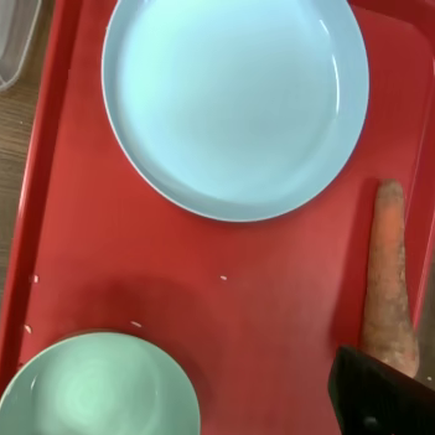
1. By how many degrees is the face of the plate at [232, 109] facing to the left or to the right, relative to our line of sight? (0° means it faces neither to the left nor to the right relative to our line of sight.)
To the right by 23 deg.
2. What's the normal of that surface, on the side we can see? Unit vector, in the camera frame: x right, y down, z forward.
(0.35, 0.04, -0.94)
